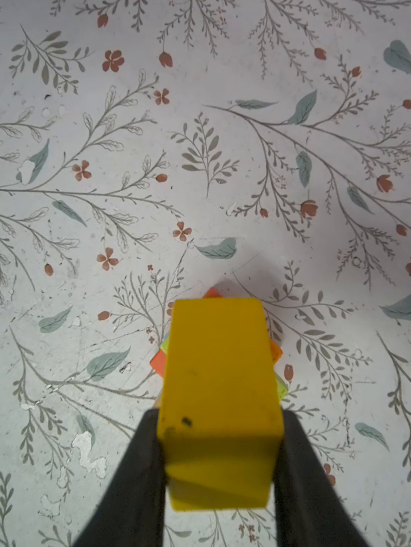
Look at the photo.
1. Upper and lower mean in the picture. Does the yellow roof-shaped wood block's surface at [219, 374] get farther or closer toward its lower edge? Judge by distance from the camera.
closer
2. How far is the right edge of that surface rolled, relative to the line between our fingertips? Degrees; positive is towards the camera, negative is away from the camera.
0
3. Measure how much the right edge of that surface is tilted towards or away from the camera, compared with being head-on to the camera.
0 degrees
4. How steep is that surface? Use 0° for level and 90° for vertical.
49 degrees
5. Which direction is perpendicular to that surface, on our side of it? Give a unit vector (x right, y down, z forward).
[-0.03, -0.76, -0.65]
